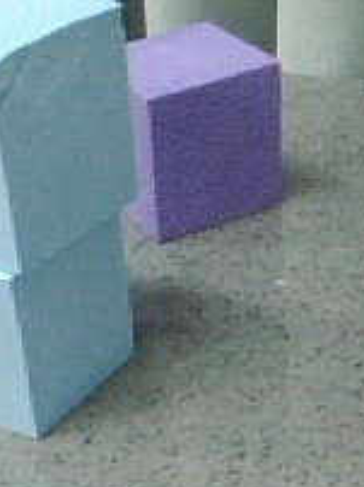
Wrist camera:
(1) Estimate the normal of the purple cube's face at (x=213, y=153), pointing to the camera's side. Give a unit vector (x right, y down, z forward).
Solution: x=0.50, y=0.37, z=-0.78
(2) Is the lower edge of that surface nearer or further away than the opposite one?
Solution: Further away
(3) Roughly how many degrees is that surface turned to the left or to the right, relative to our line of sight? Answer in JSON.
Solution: {"direction": "right", "degrees": 33}
